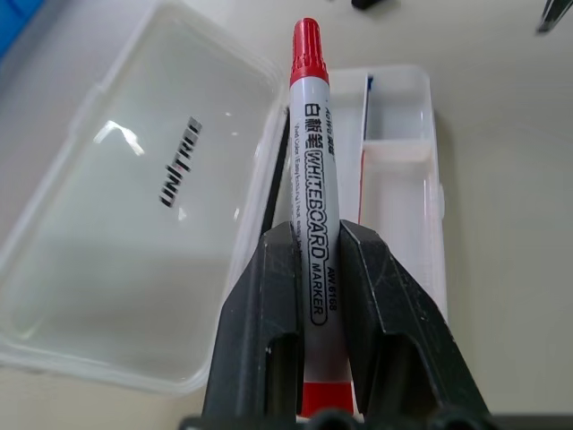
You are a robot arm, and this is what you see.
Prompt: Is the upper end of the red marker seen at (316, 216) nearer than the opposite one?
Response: Nope

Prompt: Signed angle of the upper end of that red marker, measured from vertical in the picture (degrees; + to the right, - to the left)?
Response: -4

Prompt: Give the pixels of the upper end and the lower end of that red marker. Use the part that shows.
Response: (302, 18) and (330, 415)

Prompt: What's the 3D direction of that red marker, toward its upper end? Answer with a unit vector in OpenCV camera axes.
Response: [-0.03, -0.91, 0.42]

